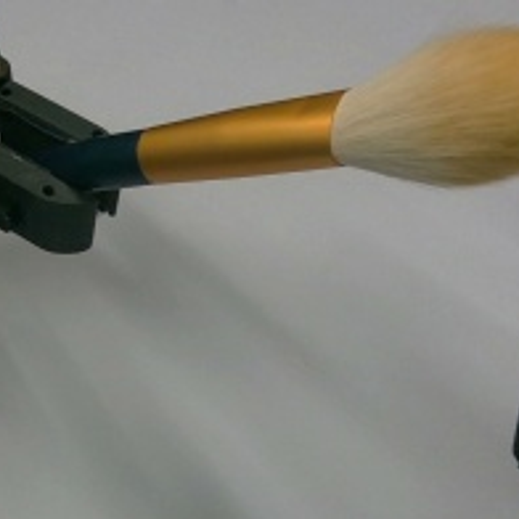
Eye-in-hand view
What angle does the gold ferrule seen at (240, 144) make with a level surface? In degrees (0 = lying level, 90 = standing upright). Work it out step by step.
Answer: Ends: right (344, 131); left (140, 156)
Axis, left to right (right, down, forward): [0.87, 0.02, -0.49]
Up: [-0.09, -0.69, -0.72]
Result: 15 degrees
